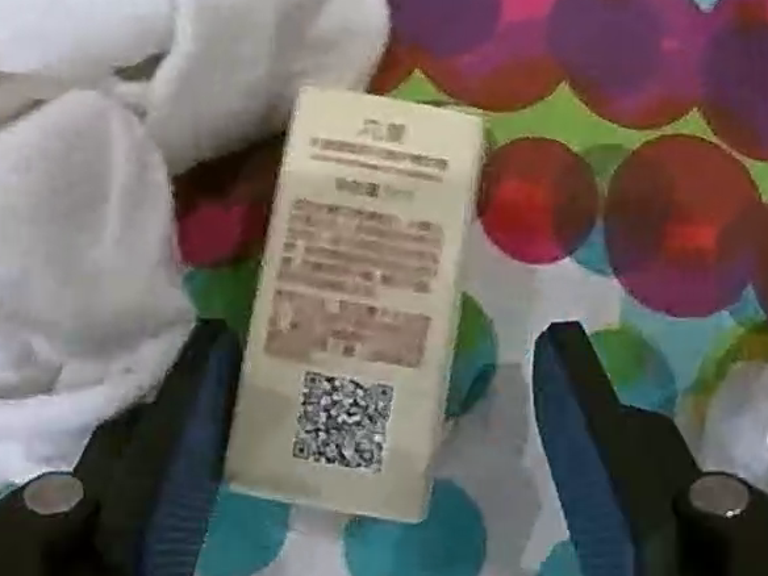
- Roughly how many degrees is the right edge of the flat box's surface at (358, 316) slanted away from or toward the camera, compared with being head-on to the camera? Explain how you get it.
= Normal (right, down, forward): [0.06, -0.08, -0.99]
Result: away from the camera by 2°
